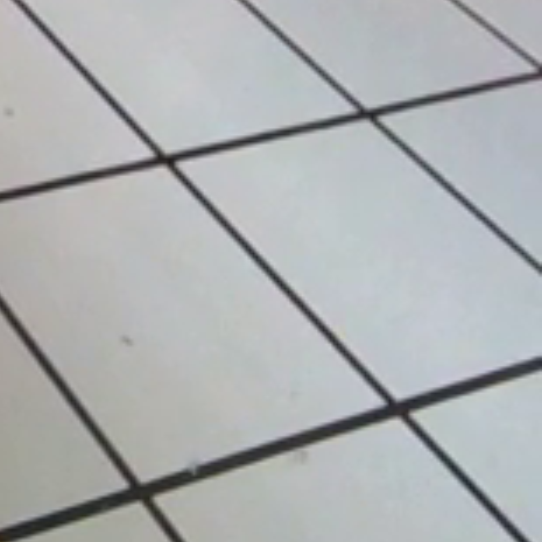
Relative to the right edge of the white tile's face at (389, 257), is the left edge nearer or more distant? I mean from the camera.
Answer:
Nearer
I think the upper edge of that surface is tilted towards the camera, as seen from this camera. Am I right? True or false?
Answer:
False
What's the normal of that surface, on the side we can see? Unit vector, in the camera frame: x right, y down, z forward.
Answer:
x=0.47, y=-0.63, z=-0.62
